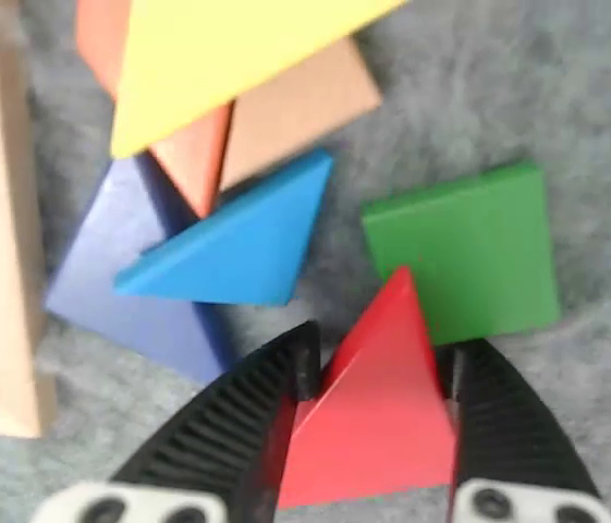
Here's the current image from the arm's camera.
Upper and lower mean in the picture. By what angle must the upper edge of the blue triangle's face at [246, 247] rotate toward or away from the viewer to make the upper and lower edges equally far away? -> Turn it away from the viewer by 23°
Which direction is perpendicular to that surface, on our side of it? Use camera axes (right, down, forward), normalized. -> x=0.10, y=0.42, z=-0.90
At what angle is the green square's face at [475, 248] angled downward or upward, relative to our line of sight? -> Down by 27°
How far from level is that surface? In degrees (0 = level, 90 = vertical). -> 2°
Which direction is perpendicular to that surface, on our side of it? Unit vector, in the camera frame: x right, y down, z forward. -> x=-0.11, y=0.47, z=-0.88
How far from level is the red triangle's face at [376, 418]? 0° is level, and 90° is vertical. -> 3°
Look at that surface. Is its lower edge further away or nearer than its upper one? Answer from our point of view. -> Further away
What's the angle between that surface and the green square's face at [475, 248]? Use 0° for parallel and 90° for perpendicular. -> 2°
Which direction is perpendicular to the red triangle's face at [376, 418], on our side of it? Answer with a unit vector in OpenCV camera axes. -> x=-0.09, y=0.50, z=-0.86
